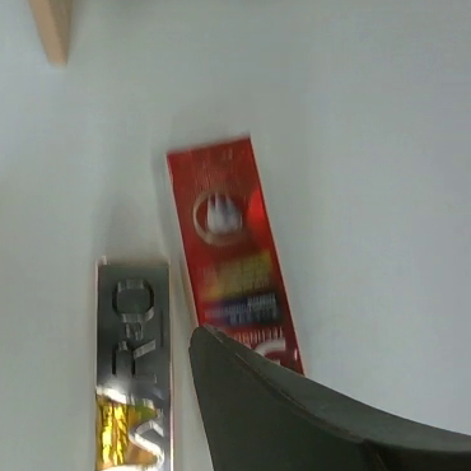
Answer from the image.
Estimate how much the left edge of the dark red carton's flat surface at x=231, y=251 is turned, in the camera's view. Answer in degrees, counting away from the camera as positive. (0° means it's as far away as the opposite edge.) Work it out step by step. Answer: Normal (right, down, forward): (0.13, -0.24, -0.96)
Result: -7
